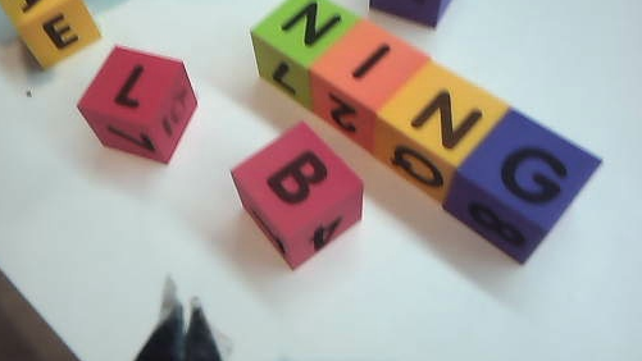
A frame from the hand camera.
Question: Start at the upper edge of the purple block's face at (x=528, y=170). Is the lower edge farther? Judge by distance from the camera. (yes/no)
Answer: no

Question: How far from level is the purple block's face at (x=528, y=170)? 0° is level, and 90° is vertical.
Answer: 0°

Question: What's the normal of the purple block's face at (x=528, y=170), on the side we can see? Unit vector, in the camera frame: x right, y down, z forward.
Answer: (-0.02, -0.44, -0.90)

